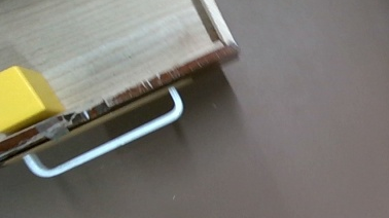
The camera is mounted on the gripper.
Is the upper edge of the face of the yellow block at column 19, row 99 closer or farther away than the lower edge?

farther away

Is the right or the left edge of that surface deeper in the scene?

the left edge

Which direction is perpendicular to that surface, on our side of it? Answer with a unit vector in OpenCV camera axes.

(-0.13, -0.14, -0.98)

